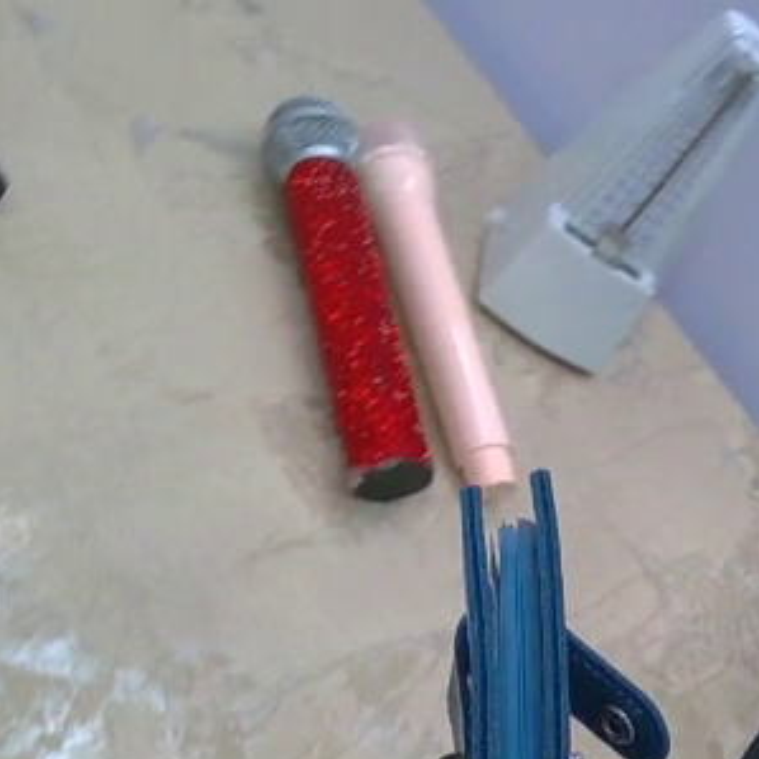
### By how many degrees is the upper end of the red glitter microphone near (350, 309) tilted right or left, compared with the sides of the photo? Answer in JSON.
{"direction": "left", "degrees": 14}

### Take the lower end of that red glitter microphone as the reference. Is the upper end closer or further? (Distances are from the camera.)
Further

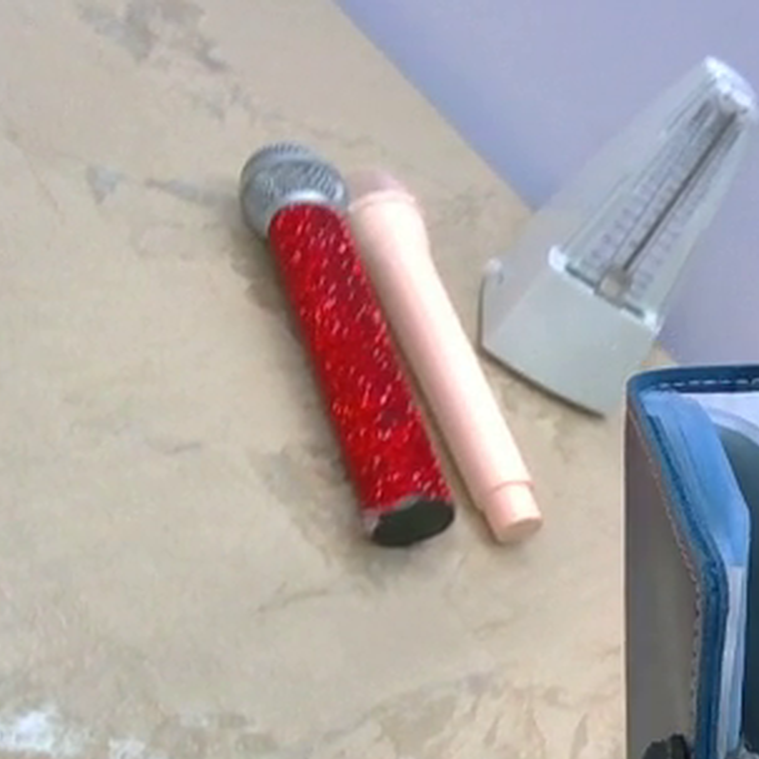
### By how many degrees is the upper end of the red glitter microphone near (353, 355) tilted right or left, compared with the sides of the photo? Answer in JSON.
{"direction": "left", "degrees": 20}

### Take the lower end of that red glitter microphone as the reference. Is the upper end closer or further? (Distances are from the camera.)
Further

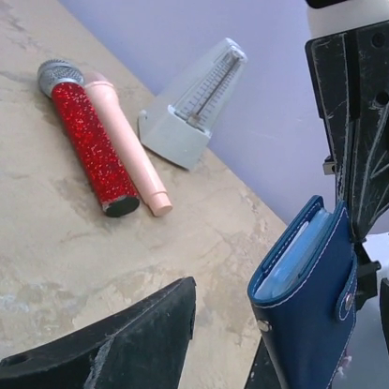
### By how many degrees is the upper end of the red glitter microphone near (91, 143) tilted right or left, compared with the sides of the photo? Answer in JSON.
{"direction": "left", "degrees": 26}

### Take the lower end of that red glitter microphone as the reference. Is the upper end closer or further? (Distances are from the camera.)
Further

